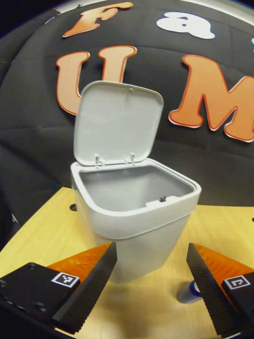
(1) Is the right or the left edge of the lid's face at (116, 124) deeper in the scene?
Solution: Right.
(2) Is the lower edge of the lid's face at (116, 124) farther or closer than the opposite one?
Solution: Farther.
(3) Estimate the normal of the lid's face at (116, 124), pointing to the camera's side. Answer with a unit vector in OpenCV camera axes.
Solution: (0.48, 0.44, -0.76)
